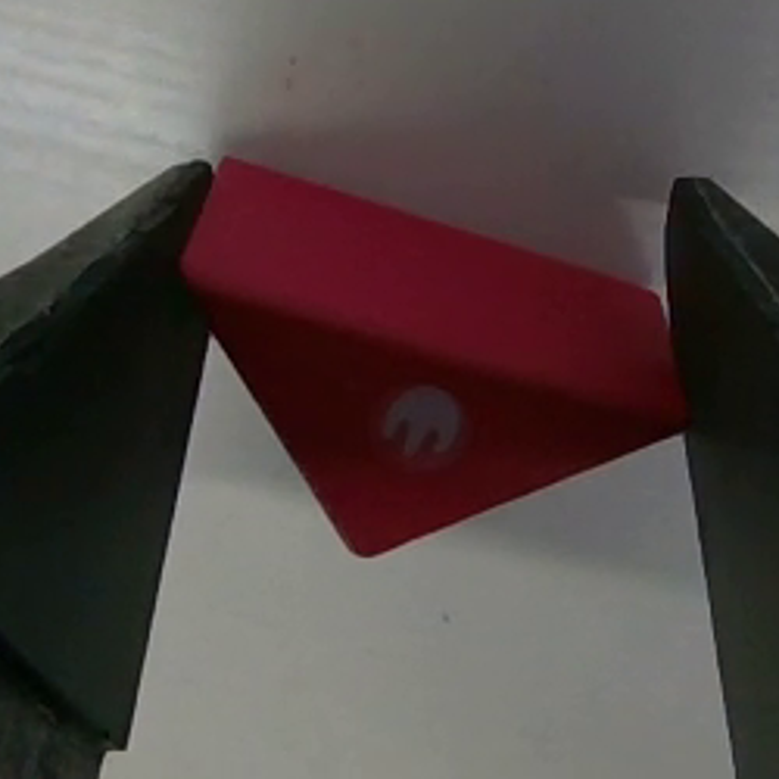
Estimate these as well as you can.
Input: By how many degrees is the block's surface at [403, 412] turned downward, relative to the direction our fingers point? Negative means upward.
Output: -23
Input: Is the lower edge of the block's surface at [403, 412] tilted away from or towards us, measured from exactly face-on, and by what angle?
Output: 44° away
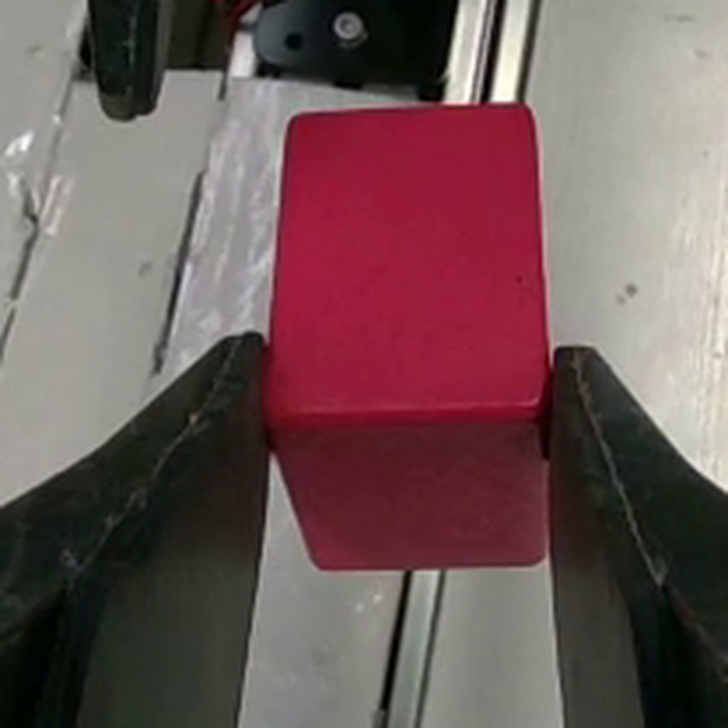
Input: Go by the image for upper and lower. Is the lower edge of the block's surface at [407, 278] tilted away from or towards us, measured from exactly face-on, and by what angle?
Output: 33° towards
